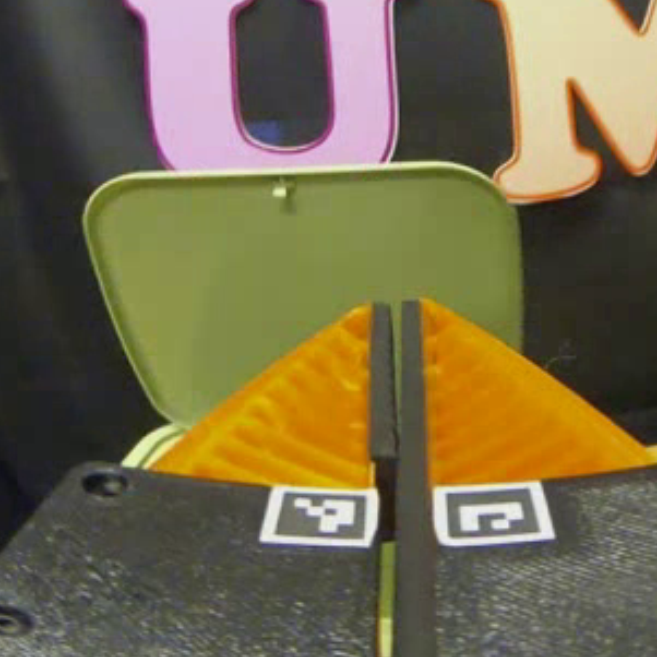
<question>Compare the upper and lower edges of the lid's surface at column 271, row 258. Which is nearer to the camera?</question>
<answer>upper</answer>
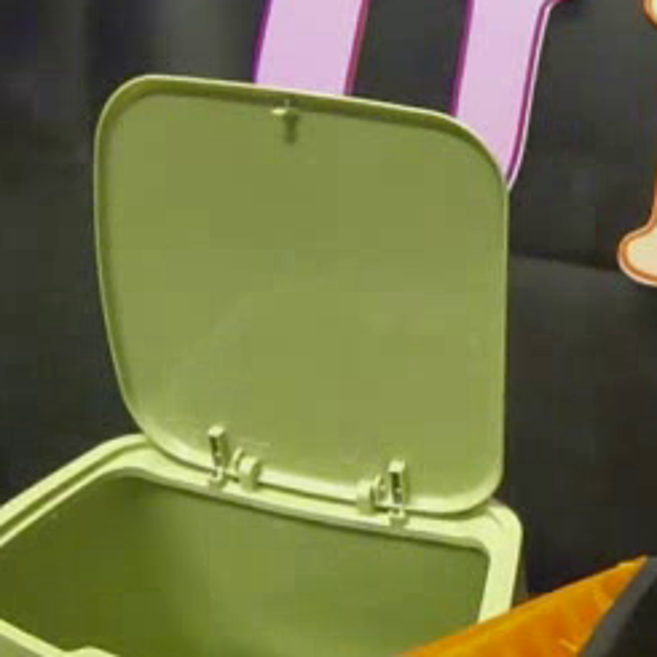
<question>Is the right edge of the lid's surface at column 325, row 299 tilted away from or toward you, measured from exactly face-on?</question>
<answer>toward</answer>
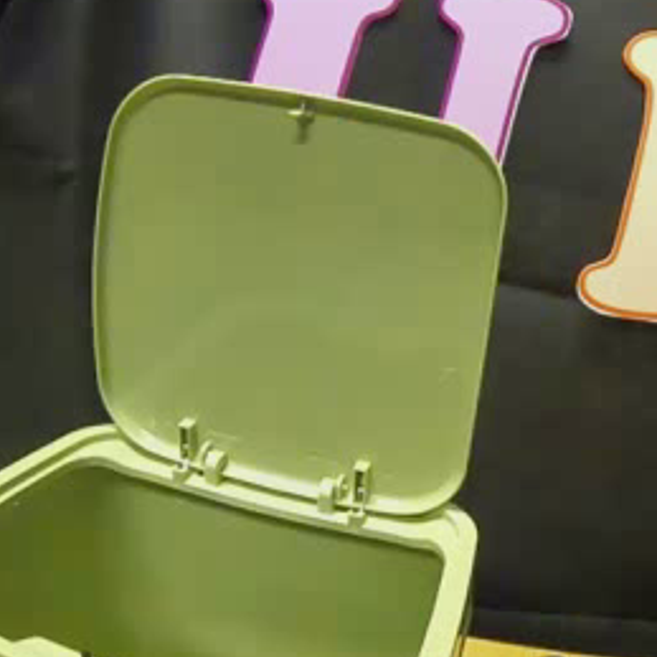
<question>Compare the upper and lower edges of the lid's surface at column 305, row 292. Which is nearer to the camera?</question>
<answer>upper</answer>
